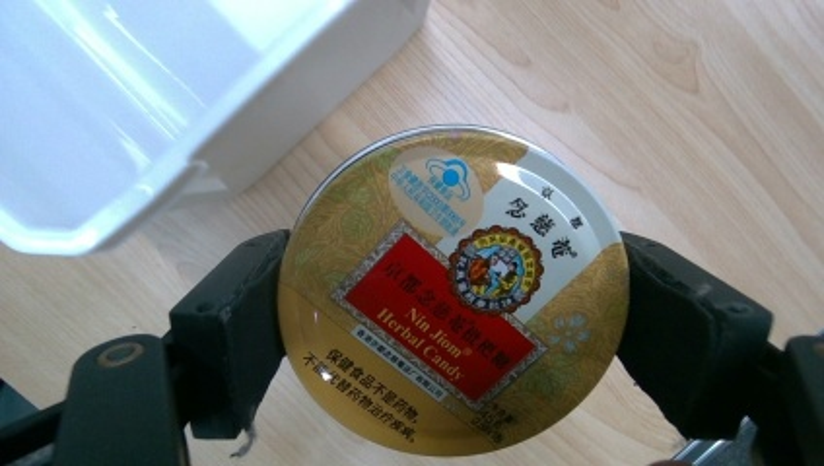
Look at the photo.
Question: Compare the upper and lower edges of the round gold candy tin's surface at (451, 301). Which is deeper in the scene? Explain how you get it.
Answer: Normal (right, down, forward): (0.02, 0.20, -0.98)
Result: Lower

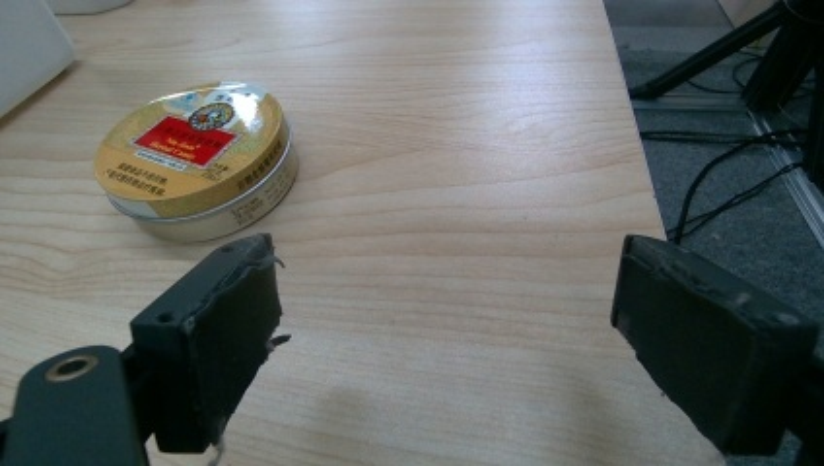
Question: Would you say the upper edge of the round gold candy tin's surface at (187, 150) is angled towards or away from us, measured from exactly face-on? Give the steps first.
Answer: Normal (right, down, forward): (-0.07, -0.62, -0.78)
Result: Away

